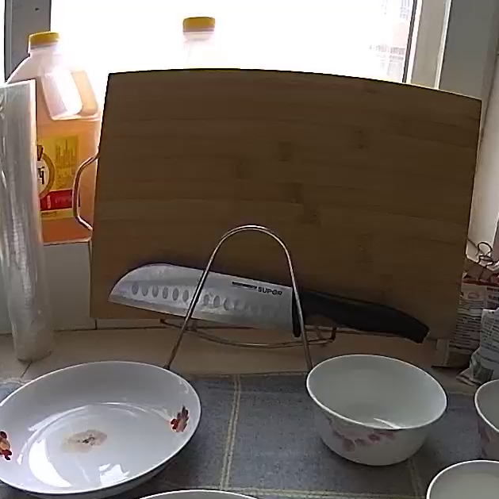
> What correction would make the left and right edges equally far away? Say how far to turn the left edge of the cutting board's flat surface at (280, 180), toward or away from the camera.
0 degrees
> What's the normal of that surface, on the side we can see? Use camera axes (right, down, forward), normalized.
(-0.05, -0.02, -1.00)
